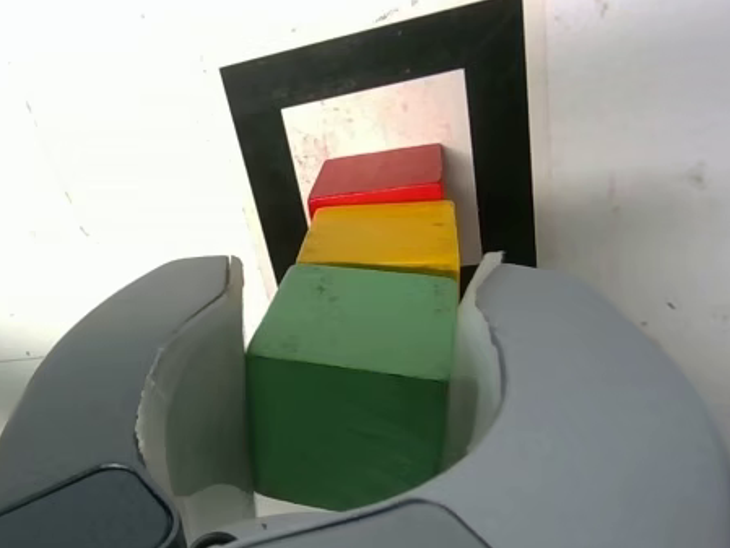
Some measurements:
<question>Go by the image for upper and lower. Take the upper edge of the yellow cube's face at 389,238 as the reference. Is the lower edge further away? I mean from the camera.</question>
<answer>No.</answer>
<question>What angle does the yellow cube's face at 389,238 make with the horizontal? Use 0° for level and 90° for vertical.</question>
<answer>89 degrees.</answer>
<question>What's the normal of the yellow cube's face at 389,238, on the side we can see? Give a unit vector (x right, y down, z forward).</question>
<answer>(-0.08, -0.88, -0.46)</answer>
